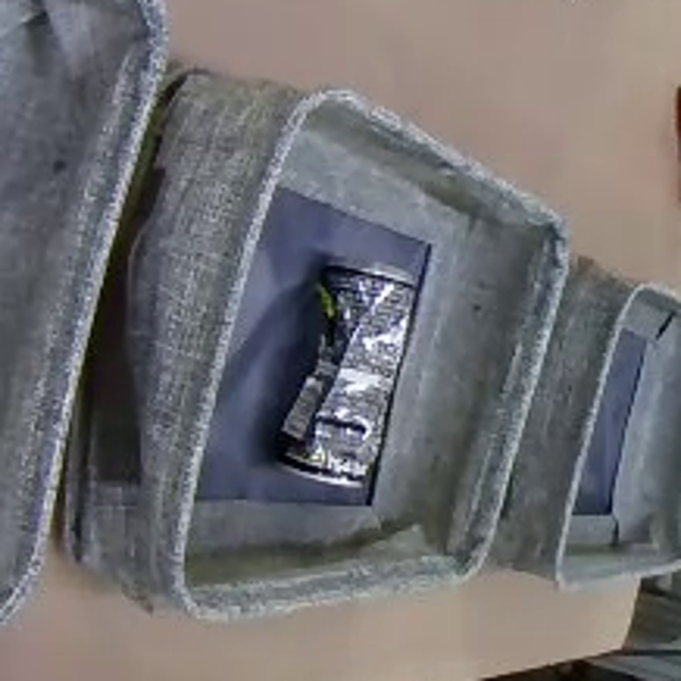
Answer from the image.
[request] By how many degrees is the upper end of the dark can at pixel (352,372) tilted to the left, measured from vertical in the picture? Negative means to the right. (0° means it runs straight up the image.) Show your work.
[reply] Ends: upper (385,265); lower (323,480)
Result: -16
